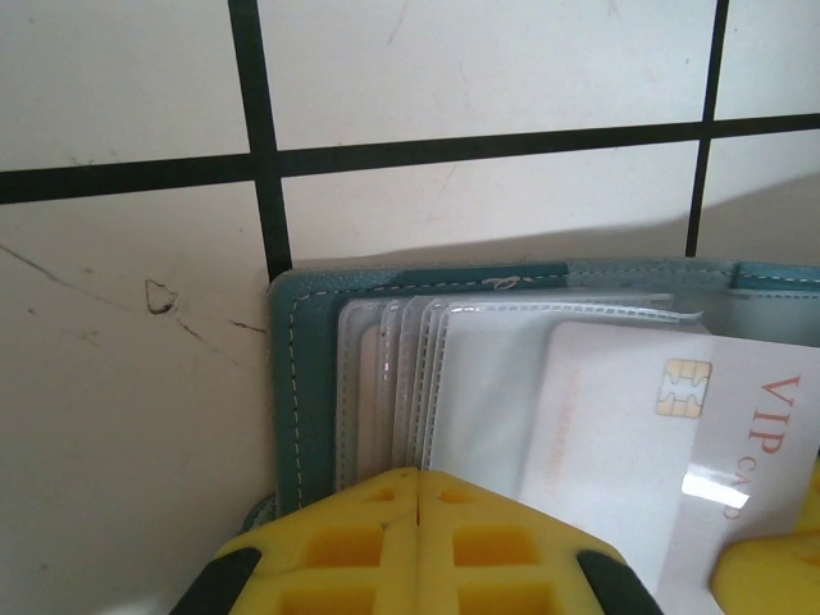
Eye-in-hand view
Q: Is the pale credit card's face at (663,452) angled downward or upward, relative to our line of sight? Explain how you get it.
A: Normal (right, down, forward): x=0.01, y=0.18, z=-0.98
Result: downward
